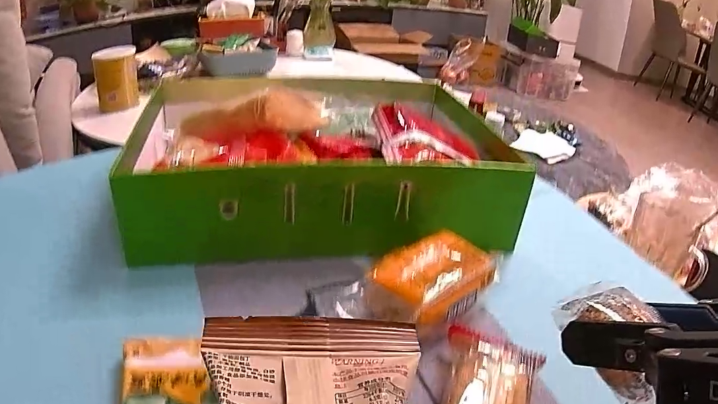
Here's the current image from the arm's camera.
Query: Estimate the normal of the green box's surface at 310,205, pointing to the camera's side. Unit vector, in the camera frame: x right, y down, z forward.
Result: [0.19, 0.48, -0.85]
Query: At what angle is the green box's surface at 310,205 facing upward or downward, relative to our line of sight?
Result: down by 30 degrees
